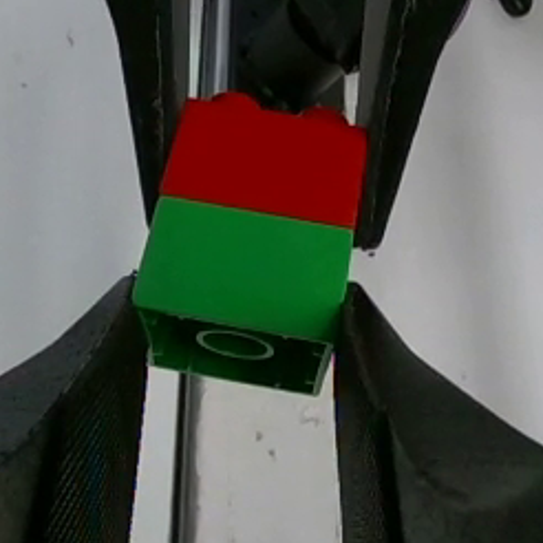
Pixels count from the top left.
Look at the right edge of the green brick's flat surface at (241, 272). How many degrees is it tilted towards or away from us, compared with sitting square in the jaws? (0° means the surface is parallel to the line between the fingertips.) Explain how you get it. Normal (right, down, forward): x=0.01, y=-0.31, z=-0.95
Line between the fingertips: x=1.00, y=0.01, z=-0.01
Result: 1° away from us
